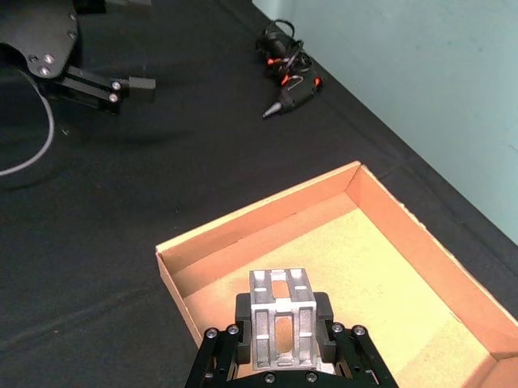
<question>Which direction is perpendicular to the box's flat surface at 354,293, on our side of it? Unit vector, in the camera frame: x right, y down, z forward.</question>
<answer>x=0.19, y=-0.60, z=-0.78</answer>
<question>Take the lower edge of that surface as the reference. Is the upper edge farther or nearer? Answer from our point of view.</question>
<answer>Farther</answer>
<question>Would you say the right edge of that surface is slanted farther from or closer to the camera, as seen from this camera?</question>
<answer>Farther from the camera</answer>
